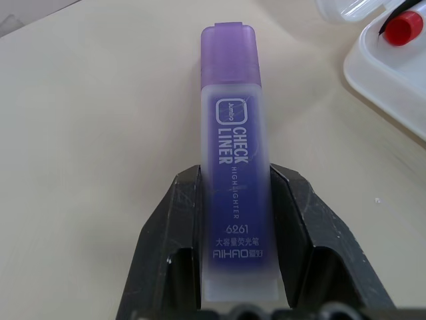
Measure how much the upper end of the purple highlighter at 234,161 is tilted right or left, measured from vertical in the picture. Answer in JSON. {"direction": "left", "degrees": 2}
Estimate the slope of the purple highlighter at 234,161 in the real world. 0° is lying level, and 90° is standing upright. 1°
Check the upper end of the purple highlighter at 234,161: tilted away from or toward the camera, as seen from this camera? Away
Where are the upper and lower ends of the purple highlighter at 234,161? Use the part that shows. 229,22 and 239,301
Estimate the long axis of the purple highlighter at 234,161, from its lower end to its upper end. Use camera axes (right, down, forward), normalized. (0.00, -0.93, 0.36)
